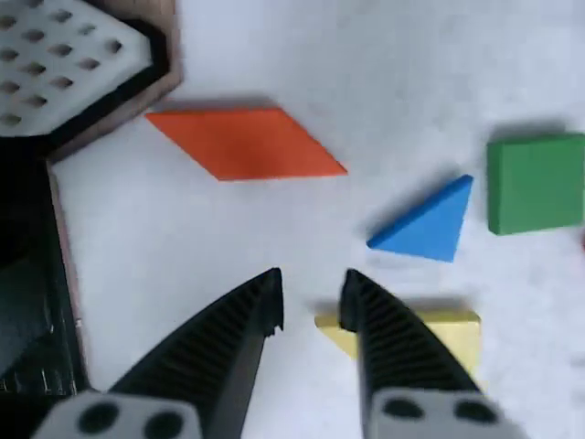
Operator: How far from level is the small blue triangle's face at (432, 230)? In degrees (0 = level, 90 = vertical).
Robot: 3 degrees
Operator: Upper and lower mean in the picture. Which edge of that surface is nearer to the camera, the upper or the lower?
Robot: upper
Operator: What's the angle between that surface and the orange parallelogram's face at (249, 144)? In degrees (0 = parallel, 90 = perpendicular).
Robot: 2 degrees
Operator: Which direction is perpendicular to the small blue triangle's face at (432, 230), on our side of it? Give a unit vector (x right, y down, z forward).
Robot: x=0.07, y=0.30, z=-0.95
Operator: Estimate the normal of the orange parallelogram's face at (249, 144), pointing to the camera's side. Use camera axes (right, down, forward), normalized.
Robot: x=0.06, y=0.34, z=-0.94
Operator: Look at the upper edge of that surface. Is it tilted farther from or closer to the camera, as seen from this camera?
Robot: closer
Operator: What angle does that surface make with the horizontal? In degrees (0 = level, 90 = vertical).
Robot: 5 degrees
